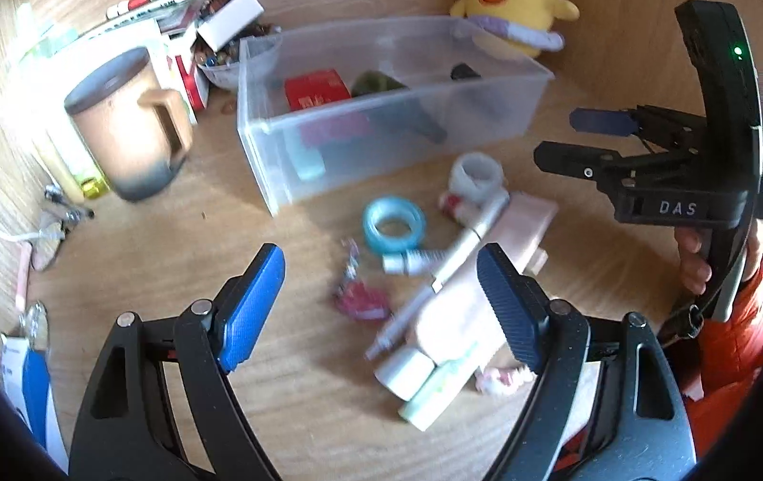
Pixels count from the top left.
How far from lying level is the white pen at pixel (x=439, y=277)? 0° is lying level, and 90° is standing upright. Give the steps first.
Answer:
Ends: upper (x=506, y=190); lower (x=365, y=357)
Axis, lower to upper (right, down, forward): (0.68, -0.70, 0.22)
Up: (0.02, -0.51, -0.86)
Result: 10°
